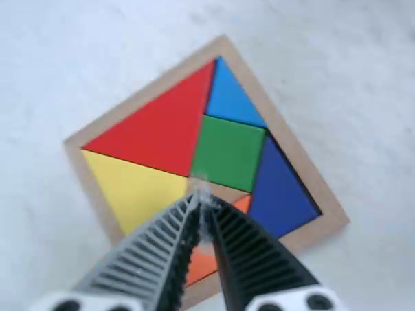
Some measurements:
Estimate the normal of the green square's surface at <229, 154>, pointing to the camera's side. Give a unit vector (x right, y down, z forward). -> [-0.24, -0.06, -0.97]
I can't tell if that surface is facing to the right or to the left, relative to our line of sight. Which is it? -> Left.
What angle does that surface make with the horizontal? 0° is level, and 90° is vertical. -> 1°.
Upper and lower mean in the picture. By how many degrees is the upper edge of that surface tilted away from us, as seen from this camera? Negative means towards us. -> 4
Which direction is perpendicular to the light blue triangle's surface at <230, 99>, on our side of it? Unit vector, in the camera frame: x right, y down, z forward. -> [-0.23, -0.09, -0.97]
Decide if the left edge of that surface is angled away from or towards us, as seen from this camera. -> Away.
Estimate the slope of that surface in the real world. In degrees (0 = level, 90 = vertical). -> 1°.
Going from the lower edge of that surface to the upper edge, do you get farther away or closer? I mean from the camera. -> Farther away.
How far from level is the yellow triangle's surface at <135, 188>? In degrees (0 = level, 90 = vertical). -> 1°.
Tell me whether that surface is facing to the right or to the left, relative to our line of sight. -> Left.
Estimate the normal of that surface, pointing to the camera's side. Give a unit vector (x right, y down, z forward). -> [-0.23, -0.06, -0.97]
